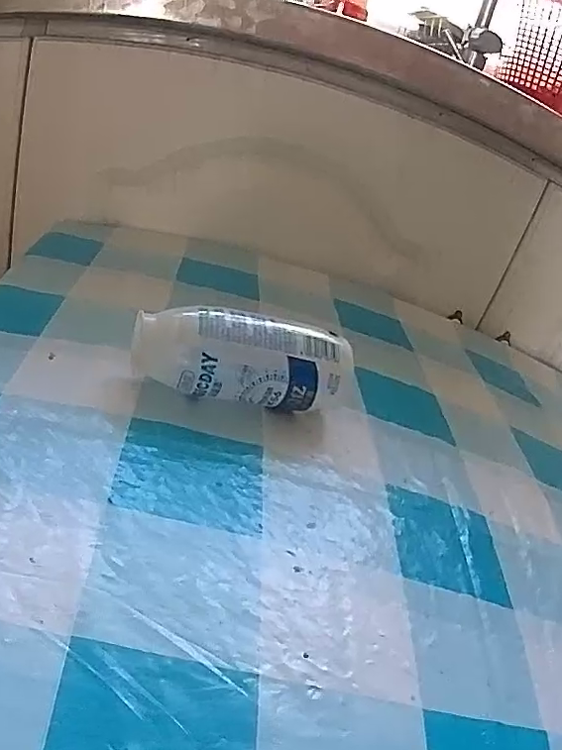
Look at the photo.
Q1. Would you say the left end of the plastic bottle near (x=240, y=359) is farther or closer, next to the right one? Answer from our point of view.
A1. closer

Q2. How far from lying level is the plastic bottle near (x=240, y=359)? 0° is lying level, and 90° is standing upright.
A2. 1 deg

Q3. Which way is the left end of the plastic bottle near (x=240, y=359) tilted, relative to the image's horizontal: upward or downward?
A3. upward

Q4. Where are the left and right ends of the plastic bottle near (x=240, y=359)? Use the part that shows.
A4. (x=131, y=342) and (x=348, y=383)

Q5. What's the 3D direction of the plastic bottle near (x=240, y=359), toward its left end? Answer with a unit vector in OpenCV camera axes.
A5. (-0.94, -0.19, -0.27)

